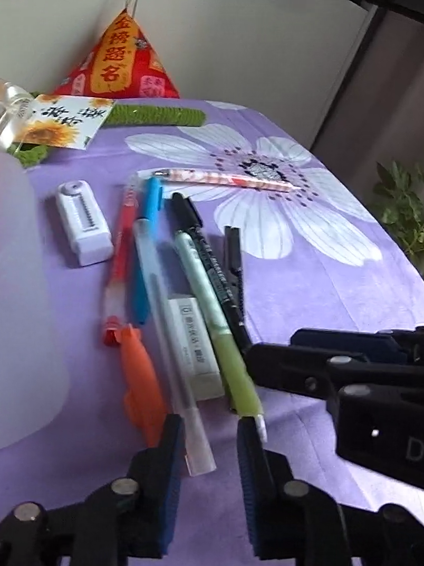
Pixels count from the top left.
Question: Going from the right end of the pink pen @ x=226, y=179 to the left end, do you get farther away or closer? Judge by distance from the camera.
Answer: Closer

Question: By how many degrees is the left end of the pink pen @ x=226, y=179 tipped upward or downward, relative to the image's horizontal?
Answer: Up by 6 degrees

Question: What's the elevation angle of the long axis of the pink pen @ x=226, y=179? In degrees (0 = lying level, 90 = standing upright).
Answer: 3 degrees

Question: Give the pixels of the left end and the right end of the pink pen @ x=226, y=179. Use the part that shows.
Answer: x=152, y=174 and x=299, y=190

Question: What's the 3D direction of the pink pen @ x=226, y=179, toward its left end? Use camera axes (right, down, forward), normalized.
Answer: (-0.91, 0.05, -0.42)

